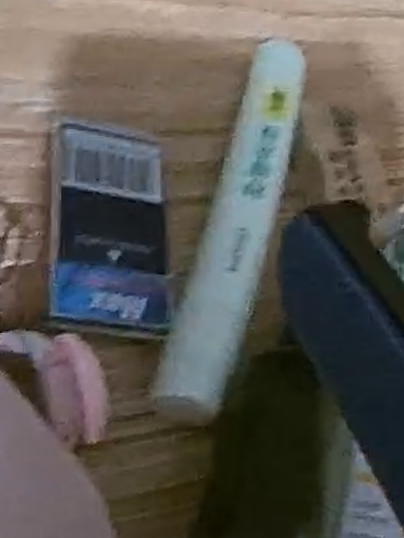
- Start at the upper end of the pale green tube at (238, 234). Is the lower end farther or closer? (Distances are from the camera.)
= closer
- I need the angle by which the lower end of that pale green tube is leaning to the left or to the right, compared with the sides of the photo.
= 16° to the left
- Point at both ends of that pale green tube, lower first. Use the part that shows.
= (176, 421) and (286, 42)
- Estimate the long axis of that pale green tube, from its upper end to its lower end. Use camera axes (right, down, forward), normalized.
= x=-0.25, y=0.82, z=-0.51
